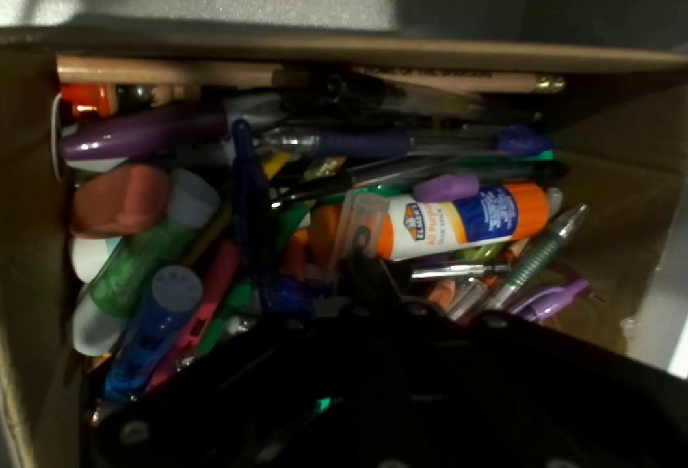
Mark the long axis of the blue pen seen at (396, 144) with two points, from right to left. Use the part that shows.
(554, 144) and (260, 143)
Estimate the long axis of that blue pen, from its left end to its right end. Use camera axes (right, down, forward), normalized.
x=0.81, y=-0.08, z=0.58
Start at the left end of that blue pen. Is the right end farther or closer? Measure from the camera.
farther
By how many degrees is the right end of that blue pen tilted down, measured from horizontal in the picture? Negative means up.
0
